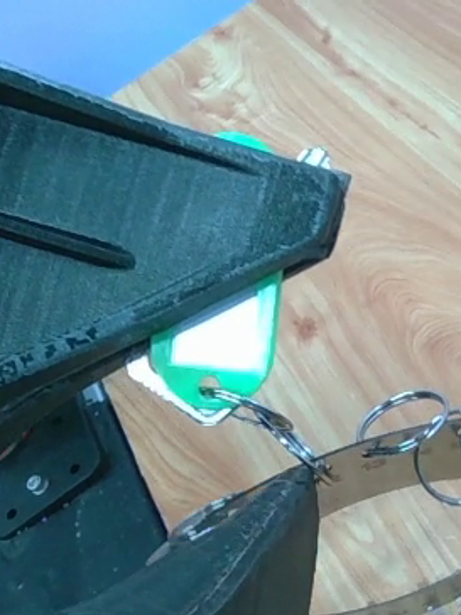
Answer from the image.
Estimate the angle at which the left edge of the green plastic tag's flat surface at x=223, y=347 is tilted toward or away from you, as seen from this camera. away by 13 deg
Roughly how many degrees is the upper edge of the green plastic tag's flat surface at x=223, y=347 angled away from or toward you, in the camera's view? away by 2 deg
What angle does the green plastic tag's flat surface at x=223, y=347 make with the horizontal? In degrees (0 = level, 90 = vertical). 38 deg
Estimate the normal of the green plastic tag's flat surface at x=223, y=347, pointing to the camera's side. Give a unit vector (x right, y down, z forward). [-0.22, -0.09, -0.97]
